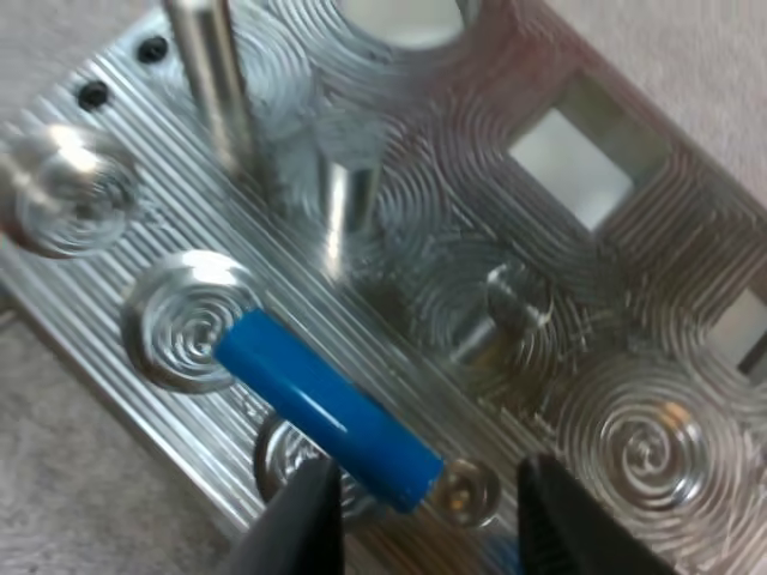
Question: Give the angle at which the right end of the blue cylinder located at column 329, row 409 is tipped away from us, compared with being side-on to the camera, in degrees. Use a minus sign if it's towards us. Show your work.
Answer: Ends: right column 426, row 494; left column 233, row 326
Axis, left to right (right, down, forward): x=0.76, y=0.65, z=-0.07
Result: -1

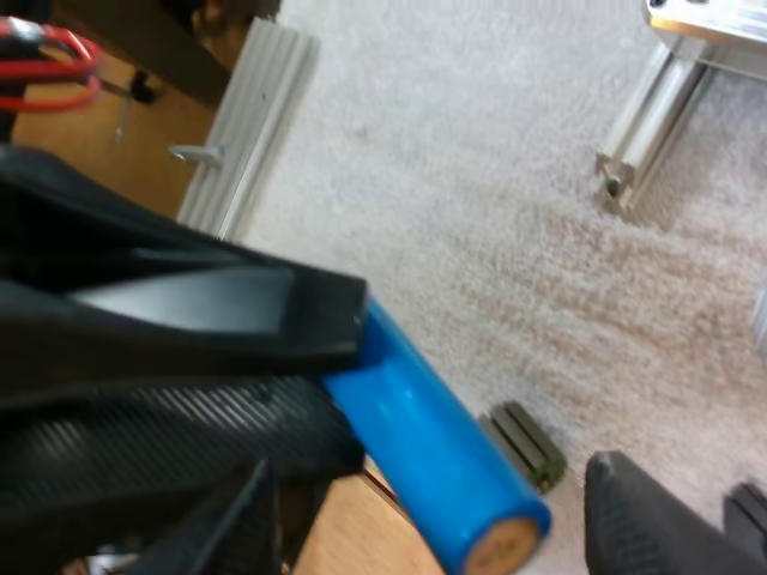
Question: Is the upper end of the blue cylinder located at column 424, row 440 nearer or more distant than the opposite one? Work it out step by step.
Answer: Ends: upper column 348, row 318; lower column 507, row 573
Axis, lower to upper (right, down, forward): x=-0.42, y=-0.59, z=0.69
Result: more distant

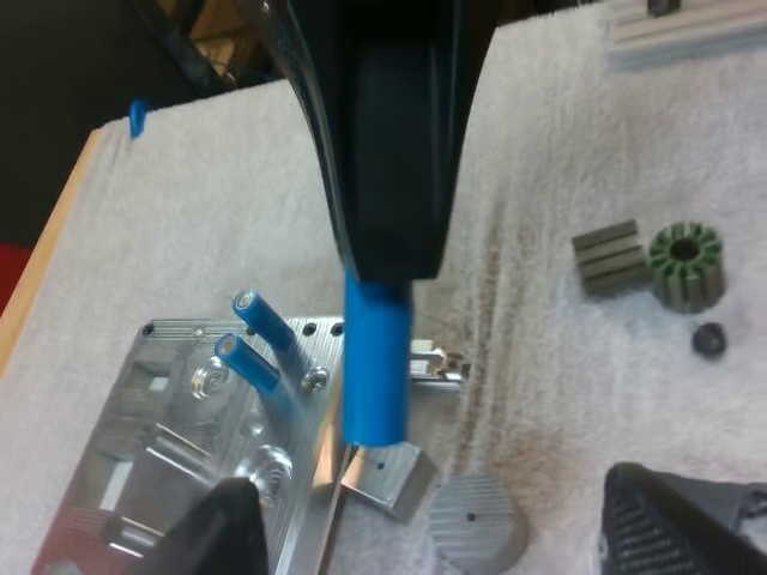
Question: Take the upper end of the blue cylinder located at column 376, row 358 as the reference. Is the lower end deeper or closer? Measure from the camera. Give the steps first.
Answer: Ends: lower column 373, row 446; upper column 379, row 272
Axis, upper to lower (right, down, forward): x=-0.03, y=0.98, z=0.19
Result: deeper

